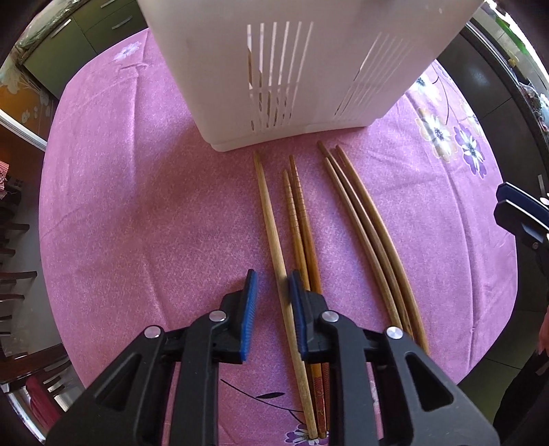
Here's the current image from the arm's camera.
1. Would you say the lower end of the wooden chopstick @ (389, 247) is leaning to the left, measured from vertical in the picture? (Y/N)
N
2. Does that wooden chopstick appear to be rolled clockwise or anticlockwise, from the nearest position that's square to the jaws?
anticlockwise
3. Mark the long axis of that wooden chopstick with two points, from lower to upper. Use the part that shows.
(424, 355) and (335, 146)
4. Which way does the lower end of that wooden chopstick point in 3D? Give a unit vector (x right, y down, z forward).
(0.46, 0.88, -0.10)
